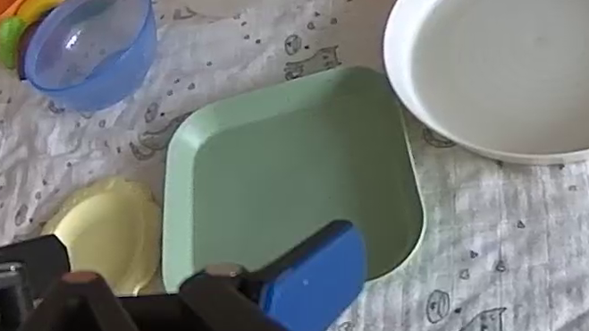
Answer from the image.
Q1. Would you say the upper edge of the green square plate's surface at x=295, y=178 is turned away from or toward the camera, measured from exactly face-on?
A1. away

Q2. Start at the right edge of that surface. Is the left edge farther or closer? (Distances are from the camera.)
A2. farther

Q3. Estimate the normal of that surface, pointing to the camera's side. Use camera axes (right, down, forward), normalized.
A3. (-0.35, -0.56, -0.75)

